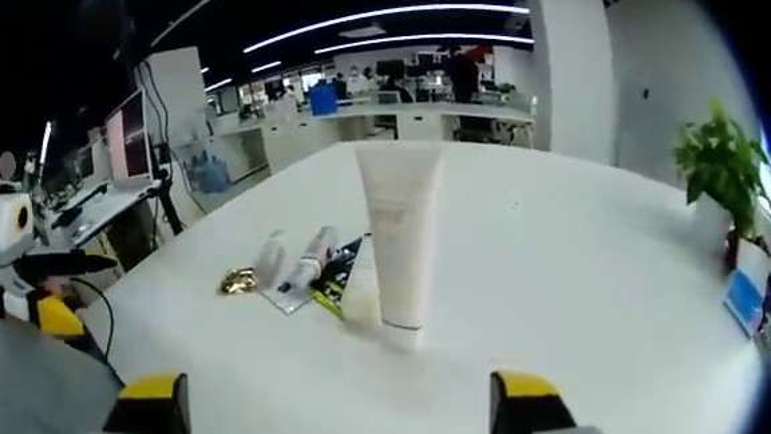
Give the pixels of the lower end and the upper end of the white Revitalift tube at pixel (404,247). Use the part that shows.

(402,348) and (401,145)

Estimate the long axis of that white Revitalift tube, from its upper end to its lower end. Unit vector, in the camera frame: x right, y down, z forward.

[0.05, 0.92, 0.38]

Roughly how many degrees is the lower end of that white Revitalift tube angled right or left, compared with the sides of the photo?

0 deg

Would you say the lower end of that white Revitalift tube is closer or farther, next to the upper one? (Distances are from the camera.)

farther

